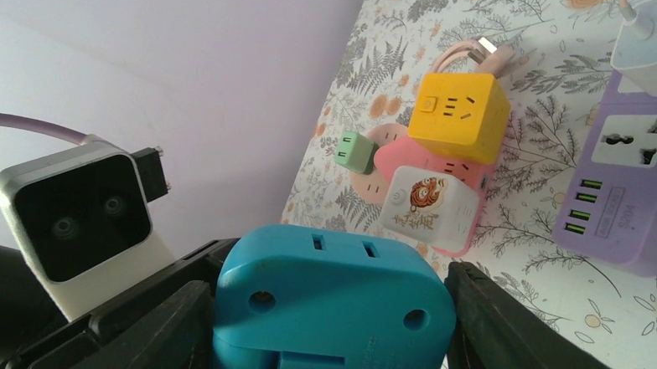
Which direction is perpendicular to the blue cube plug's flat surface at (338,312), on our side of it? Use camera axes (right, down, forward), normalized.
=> (0.12, 0.22, -0.97)
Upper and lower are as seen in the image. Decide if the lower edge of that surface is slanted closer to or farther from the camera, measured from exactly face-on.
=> farther
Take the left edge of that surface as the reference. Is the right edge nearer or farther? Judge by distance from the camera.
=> farther
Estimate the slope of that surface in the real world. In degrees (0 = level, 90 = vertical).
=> 73°
